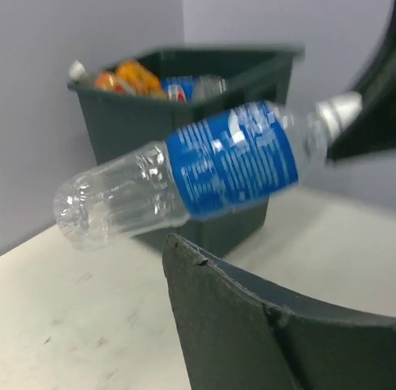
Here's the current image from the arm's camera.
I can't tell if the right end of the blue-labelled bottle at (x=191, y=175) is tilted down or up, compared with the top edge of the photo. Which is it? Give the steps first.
Ends: right (x=368, y=115); left (x=56, y=220)
Result: Up
